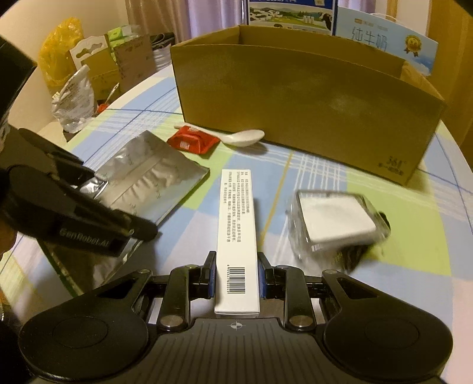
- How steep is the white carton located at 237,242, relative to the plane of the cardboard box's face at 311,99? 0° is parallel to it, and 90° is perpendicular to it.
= 64 degrees
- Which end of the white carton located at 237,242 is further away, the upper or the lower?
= the upper end
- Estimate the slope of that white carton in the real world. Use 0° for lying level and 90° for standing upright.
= 3 degrees
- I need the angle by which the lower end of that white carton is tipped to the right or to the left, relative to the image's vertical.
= 0 degrees
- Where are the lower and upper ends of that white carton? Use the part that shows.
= 236,315 and 236,169
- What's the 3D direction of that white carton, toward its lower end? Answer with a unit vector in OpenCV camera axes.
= x=0.00, y=0.72, z=-0.70
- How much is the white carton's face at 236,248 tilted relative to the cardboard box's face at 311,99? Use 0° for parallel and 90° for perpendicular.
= 85 degrees
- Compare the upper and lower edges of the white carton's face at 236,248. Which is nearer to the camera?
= the lower edge
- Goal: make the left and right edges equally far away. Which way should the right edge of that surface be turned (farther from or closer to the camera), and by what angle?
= 0 degrees
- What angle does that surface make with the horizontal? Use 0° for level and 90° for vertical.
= 3 degrees
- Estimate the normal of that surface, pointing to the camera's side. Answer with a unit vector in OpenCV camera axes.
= x=0.00, y=-0.70, z=-0.72
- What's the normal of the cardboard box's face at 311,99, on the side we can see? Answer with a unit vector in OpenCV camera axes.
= x=-0.43, y=0.70, z=-0.57
